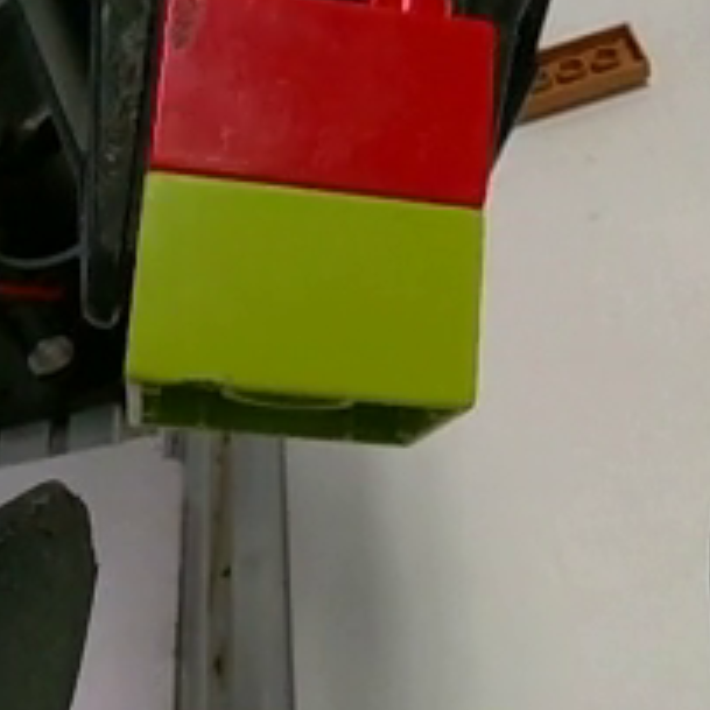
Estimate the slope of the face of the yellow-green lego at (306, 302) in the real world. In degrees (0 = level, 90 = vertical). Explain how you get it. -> Normal (right, down, forward): x=0.12, y=-0.14, z=-0.98
Up: x=-0.27, y=-0.64, z=-0.72
Result: 40 degrees
